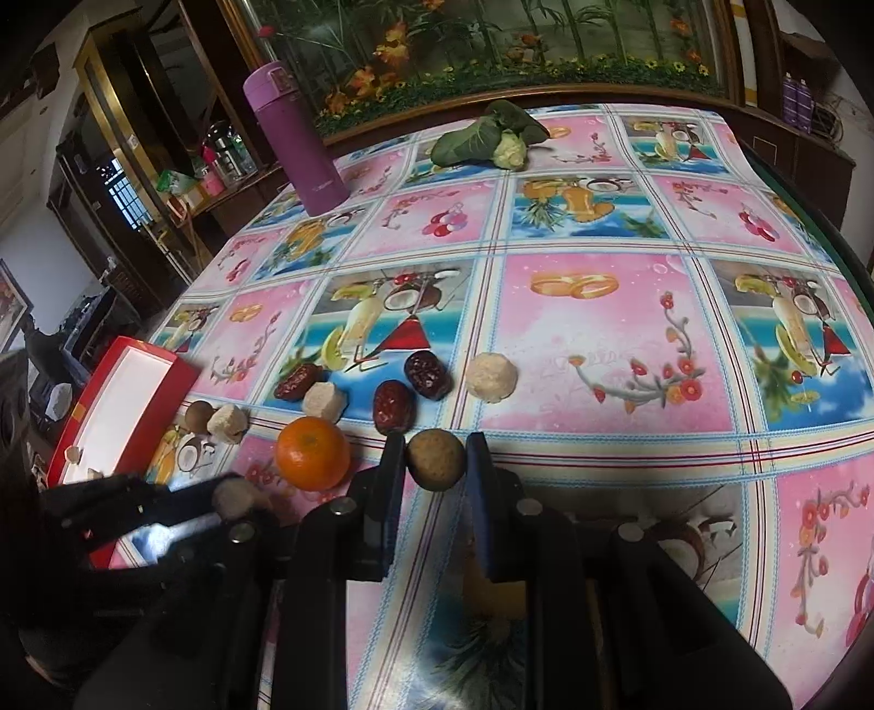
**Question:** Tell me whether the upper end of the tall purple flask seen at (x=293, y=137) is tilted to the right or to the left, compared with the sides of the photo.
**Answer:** left

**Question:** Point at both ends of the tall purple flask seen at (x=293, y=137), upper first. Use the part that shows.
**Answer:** (x=257, y=68) and (x=332, y=208)

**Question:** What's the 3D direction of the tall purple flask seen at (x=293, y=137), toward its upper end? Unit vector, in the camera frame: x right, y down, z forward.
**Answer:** (-0.28, -0.59, -0.76)

